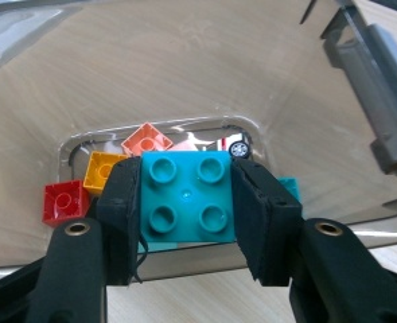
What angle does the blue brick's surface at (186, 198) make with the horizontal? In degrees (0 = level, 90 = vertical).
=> 12 degrees
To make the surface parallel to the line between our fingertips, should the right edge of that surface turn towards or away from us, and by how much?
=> turn it 6 degrees away from us
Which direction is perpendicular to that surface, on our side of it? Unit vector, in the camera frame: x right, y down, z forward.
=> (0.03, -0.22, -0.97)
